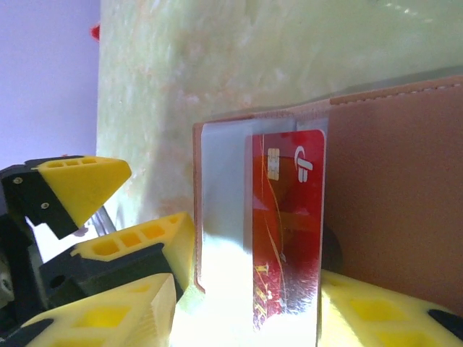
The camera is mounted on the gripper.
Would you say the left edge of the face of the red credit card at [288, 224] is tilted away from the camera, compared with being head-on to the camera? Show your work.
Normal (right, down, forward): [-0.82, 0.05, -0.58]
Result: yes
